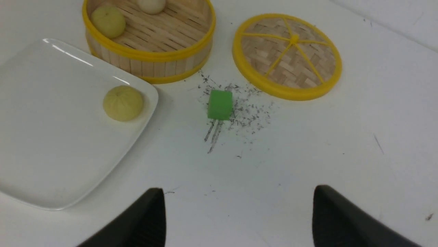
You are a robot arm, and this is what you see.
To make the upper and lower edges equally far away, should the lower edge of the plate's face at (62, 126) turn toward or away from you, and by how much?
Turn it away from me by 33 deg.

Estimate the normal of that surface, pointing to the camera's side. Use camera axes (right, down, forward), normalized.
x=0.16, y=-0.54, z=-0.82

